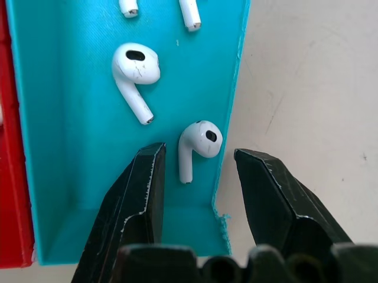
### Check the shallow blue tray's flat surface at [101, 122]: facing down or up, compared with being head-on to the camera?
down

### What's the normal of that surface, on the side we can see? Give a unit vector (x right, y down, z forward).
(0.18, 0.27, -0.95)

